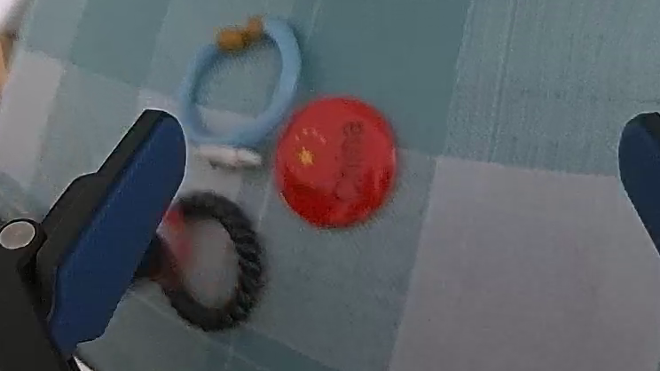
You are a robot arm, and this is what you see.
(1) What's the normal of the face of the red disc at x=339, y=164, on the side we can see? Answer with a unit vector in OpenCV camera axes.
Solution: (-0.46, -0.08, -0.89)
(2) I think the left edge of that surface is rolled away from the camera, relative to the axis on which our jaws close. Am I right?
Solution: yes
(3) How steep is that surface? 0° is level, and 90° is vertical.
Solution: 5 degrees
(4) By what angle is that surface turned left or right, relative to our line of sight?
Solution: left by 26 degrees
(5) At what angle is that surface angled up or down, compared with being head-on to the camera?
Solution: up by 7 degrees
